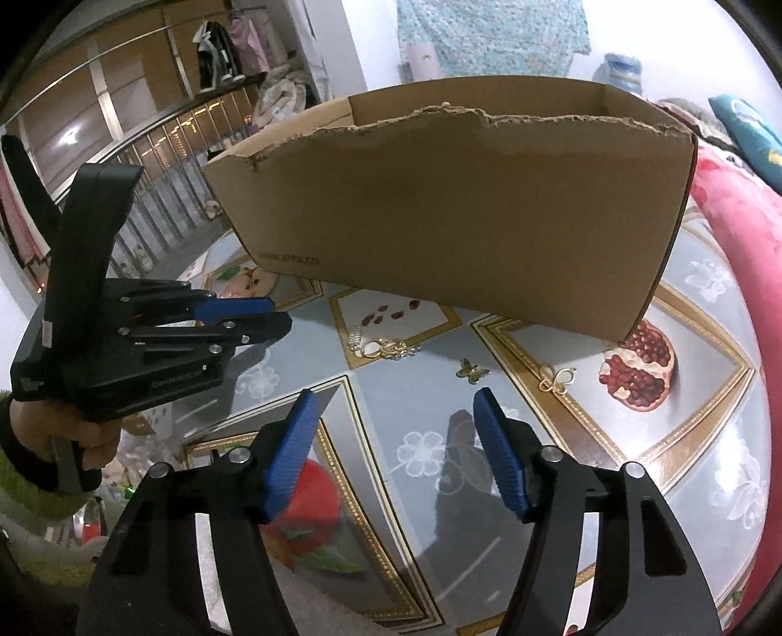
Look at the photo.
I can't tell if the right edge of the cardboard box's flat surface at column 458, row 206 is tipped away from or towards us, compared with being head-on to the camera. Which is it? Towards us.
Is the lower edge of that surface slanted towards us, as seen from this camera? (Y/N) N
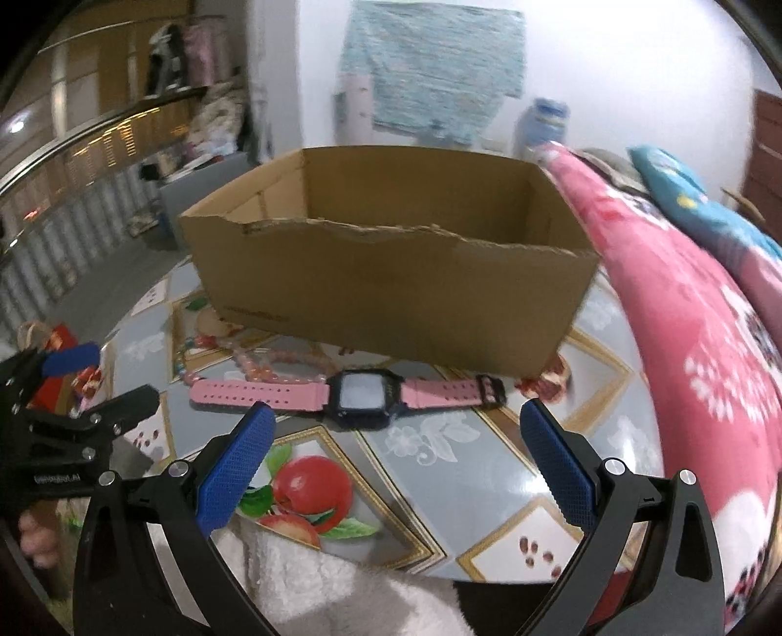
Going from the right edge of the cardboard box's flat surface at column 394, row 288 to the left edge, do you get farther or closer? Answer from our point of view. Farther.
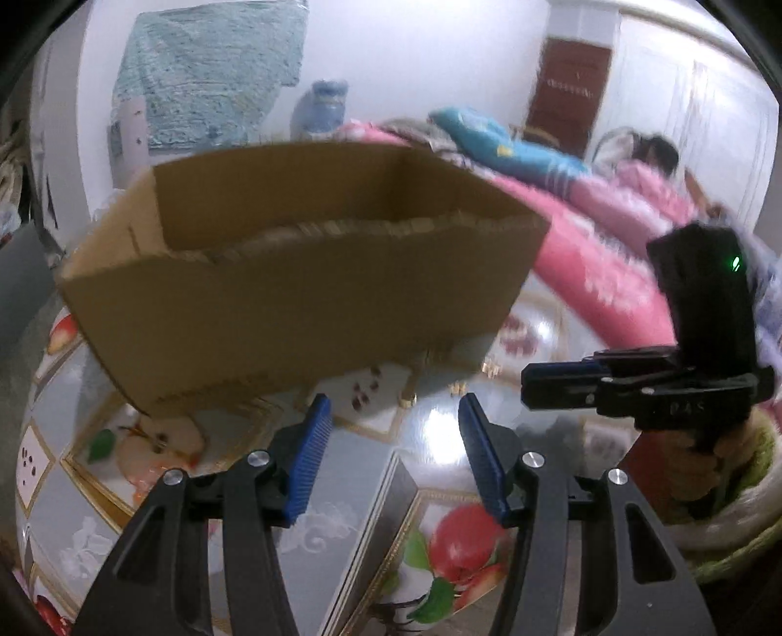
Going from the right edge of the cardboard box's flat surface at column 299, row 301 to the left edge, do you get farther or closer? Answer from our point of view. Closer.
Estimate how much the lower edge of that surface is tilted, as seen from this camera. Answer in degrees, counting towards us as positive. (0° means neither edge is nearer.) -41
